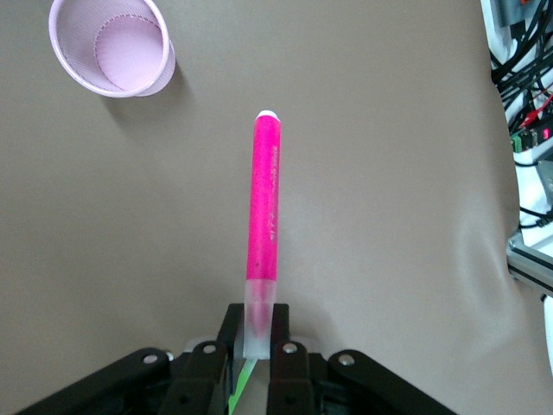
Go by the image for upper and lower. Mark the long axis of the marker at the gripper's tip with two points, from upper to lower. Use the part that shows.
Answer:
(266, 110) and (257, 359)
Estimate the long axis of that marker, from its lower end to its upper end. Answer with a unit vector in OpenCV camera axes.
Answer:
x=0.03, y=-0.98, z=0.17
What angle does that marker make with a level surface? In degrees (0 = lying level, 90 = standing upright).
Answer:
26°
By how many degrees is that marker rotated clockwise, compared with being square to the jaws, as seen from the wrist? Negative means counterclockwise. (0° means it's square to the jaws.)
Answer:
3
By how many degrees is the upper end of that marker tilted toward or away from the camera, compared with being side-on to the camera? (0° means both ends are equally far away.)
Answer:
away by 6°
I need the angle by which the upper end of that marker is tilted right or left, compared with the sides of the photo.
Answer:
right by 2°
